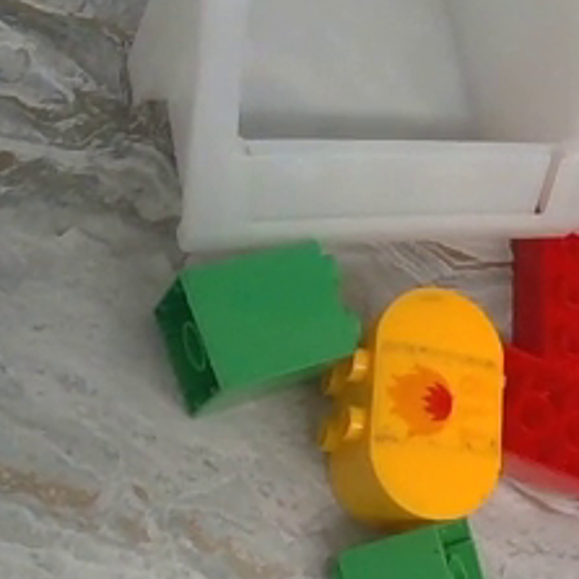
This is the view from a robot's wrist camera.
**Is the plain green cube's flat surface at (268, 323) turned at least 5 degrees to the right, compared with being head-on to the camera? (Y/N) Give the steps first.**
Normal (right, down, forward): x=0.32, y=-0.30, z=-0.90
Result: Y

